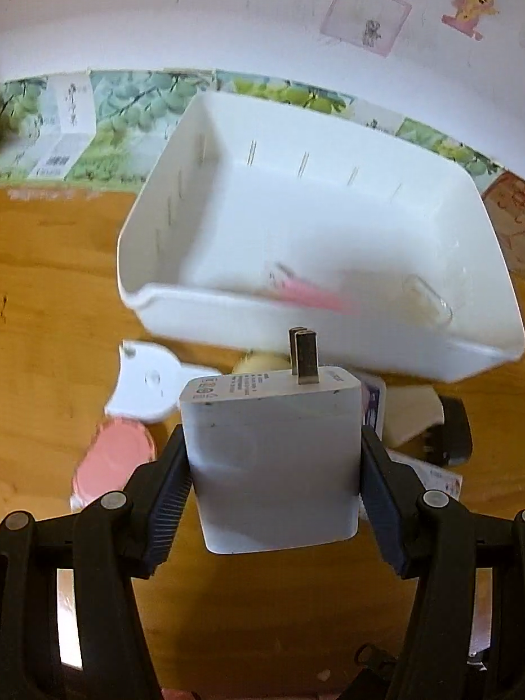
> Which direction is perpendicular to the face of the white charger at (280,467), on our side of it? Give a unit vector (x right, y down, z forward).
[0.06, 0.15, -0.99]
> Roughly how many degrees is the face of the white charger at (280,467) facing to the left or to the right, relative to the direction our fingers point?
4 degrees to the right
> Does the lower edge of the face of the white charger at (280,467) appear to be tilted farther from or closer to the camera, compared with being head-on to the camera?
Farther from the camera
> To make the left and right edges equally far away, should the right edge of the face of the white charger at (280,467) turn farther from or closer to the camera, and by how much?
Turn it 7 degrees closer to the camera
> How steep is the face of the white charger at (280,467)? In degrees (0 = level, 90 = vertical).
31 degrees
